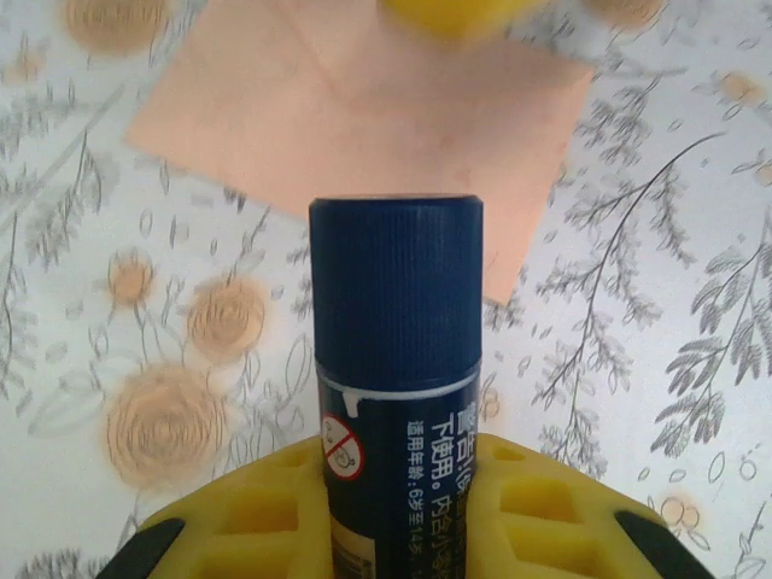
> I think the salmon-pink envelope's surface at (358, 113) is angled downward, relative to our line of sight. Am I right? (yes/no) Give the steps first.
Normal (right, down, forward): [0.04, -0.23, -0.97]
Result: no
